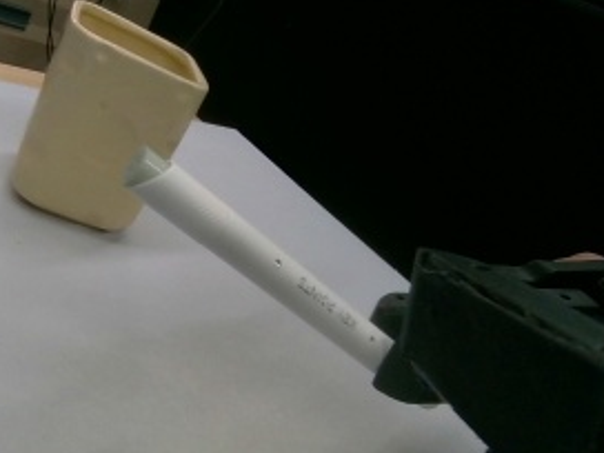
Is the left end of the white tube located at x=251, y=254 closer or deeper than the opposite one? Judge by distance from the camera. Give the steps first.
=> Ends: left x=131, y=162; right x=384, y=358
Axis, right to left (right, down, forward): (-0.61, -0.55, -0.57)
Result: closer
